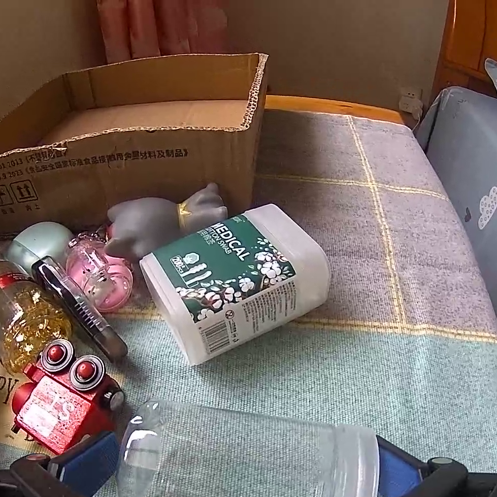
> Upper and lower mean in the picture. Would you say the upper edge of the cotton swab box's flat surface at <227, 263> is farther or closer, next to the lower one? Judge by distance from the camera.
Farther.
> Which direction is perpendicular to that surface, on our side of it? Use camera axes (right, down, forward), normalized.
x=-0.04, y=-0.73, z=-0.68
